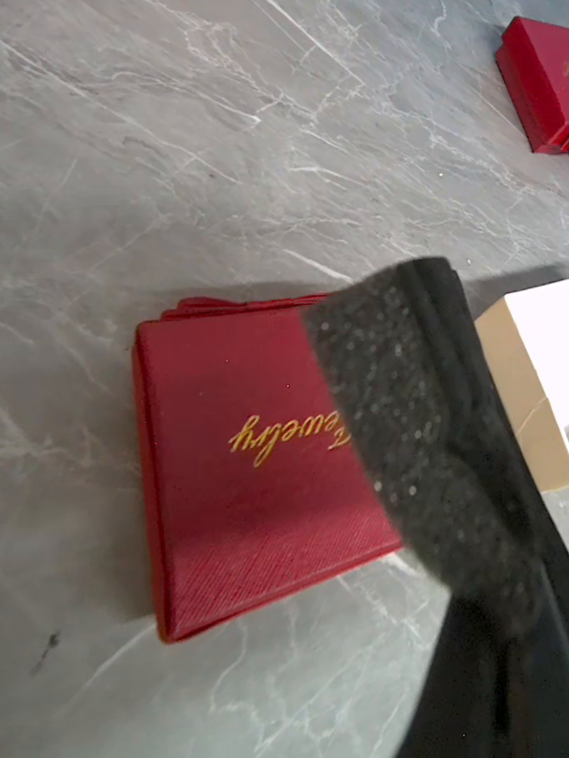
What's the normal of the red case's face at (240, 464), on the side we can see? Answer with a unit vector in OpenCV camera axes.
x=0.24, y=-0.28, z=-0.93
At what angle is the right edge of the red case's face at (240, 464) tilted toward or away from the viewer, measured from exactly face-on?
Away from the viewer by 11°.
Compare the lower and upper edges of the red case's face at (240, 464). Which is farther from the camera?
The upper edge.
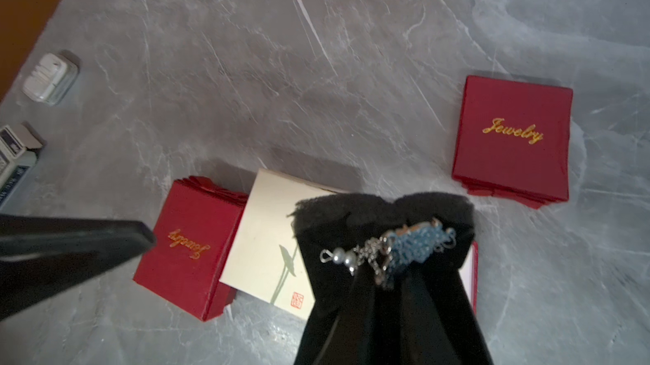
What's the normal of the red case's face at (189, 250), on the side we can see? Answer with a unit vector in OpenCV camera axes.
x=-0.41, y=-0.09, z=-0.91
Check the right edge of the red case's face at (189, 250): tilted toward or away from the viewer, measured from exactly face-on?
Toward the viewer.
